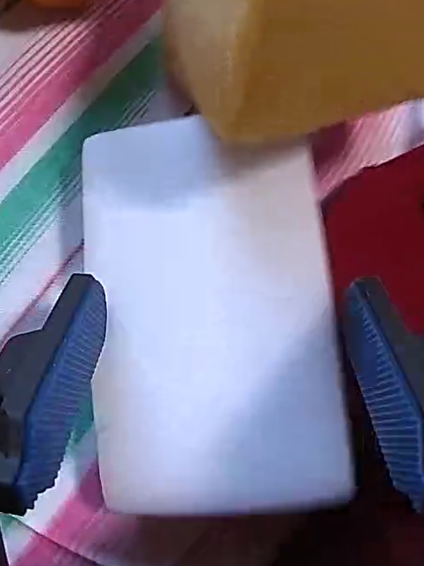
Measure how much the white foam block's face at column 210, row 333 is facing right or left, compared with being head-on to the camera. 5° left
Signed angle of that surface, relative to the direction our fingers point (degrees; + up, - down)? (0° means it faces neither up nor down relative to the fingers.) 40
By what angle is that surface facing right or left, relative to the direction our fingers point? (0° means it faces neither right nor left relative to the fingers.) 6° left
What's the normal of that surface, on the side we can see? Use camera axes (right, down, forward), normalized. [-0.09, -0.17, -0.98]
